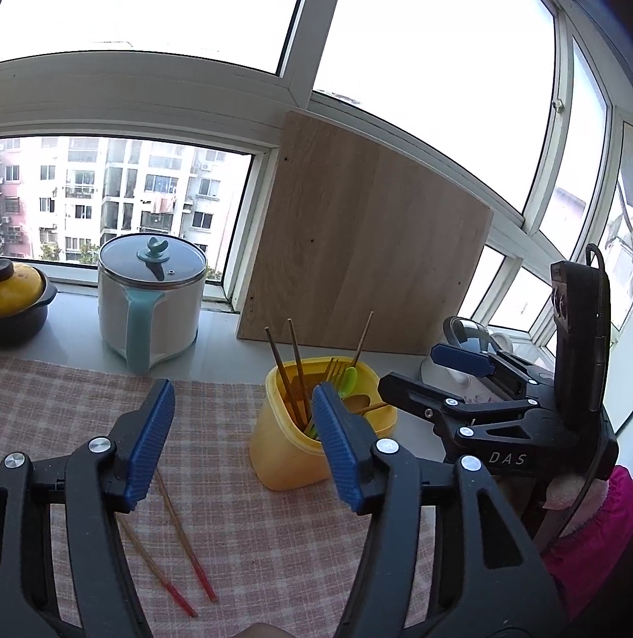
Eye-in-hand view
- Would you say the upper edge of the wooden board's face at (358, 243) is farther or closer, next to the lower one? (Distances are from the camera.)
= closer
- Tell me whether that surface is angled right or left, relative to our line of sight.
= right
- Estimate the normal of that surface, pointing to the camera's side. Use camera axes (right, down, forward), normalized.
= [0.35, 0.47, -0.81]
